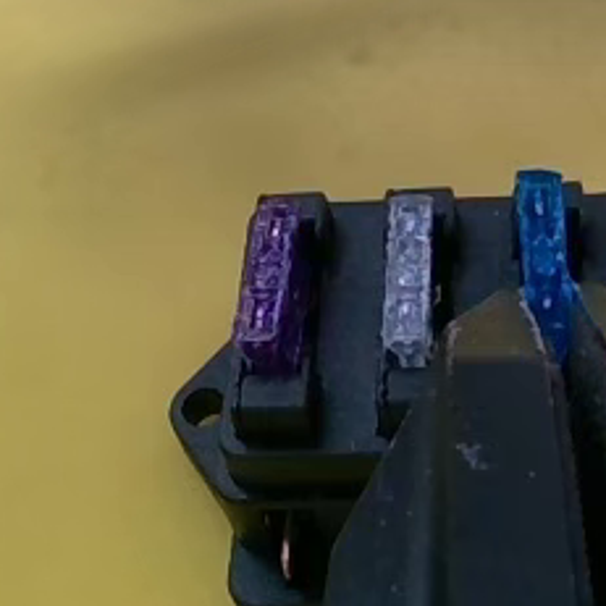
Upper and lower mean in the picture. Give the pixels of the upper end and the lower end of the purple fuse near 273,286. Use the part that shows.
278,197 and 269,376
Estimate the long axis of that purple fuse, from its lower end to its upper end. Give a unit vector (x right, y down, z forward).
(0.02, -0.83, 0.56)
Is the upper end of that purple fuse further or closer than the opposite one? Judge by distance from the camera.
Further
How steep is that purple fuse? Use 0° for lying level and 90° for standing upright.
1°
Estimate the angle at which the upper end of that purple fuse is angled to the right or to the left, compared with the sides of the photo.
Right by 3°
